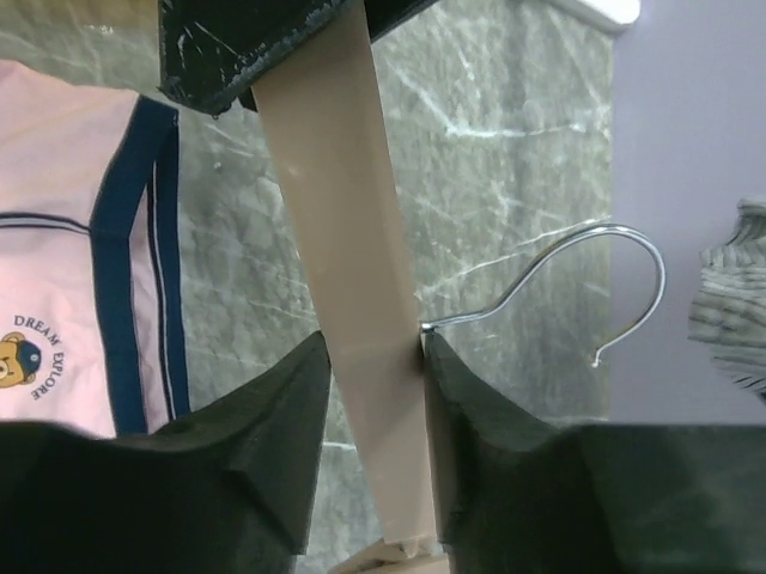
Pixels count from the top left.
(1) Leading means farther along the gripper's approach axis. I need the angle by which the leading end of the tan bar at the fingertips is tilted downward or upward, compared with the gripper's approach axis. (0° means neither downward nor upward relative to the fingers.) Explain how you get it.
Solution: Ends: upper 303,10; lower 414,542
Axis, lower to upper (right, down, forward): [-0.17, -0.89, -0.42]
Fingers: [0.02, -0.77, 0.64]
Result: 65 degrees up
